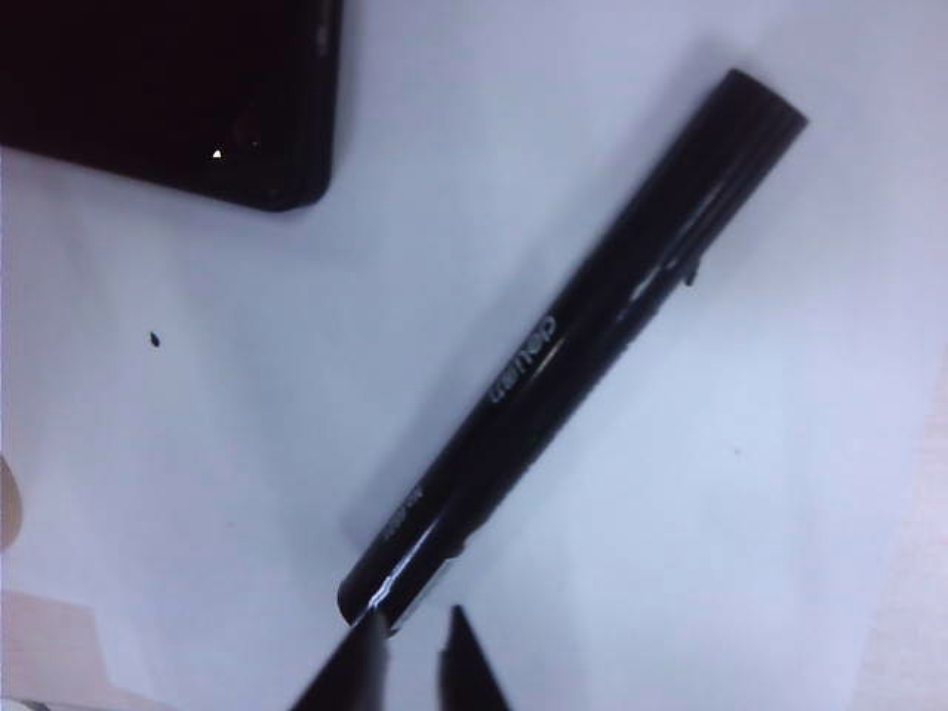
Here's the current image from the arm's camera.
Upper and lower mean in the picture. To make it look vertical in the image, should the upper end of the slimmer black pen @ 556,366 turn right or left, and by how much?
Turn it left by 38 degrees.

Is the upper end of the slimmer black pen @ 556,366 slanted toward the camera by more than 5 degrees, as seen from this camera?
Yep.

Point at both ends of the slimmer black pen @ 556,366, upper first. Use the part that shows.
772,92 and 353,625

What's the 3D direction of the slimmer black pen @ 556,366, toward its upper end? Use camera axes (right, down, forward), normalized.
(0.53, -0.74, -0.42)

